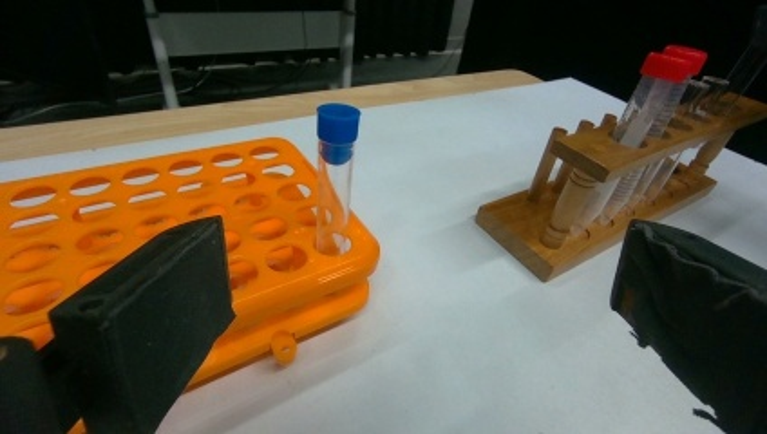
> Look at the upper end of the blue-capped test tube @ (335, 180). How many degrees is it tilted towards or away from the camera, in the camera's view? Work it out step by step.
Ends: upper (339, 103); lower (330, 254)
Axis, lower to upper (right, down, forward): (0.12, -0.79, -0.61)
Result: 34° towards
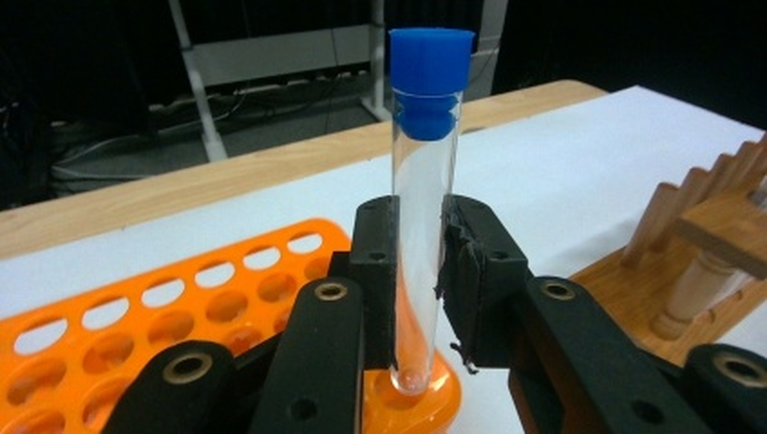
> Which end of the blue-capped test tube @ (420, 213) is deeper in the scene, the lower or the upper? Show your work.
Ends: lower (410, 393); upper (430, 29)
Axis, upper to lower (right, down, forward): (0.00, 0.85, 0.53)
Result: Lower
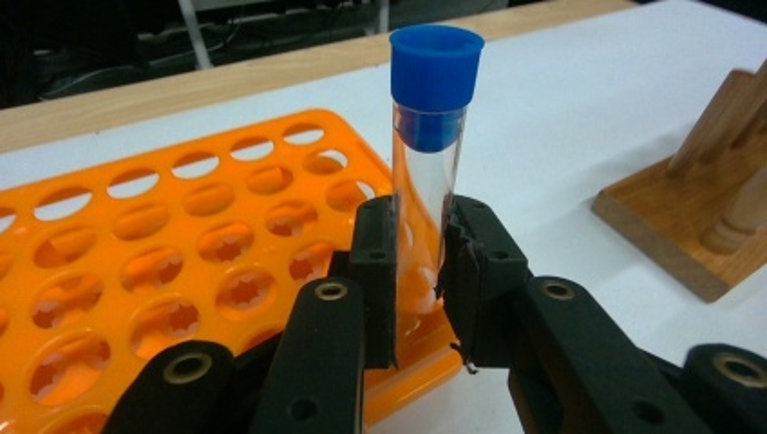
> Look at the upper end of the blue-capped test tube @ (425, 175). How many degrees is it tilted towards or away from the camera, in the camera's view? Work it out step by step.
Ends: upper (436, 25); lower (415, 313)
Axis, lower to upper (right, down, forward): (-0.02, -0.71, -0.71)
Result: 45° towards
